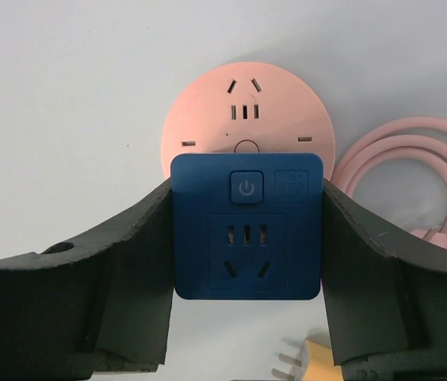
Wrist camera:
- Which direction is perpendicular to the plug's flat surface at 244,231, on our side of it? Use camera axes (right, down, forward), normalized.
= x=-0.10, y=0.06, z=-0.99
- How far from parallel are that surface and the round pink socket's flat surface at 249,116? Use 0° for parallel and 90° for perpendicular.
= 3°
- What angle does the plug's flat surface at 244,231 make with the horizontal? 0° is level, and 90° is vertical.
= 3°
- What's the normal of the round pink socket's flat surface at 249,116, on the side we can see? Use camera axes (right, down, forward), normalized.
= x=-0.13, y=0.01, z=-0.99
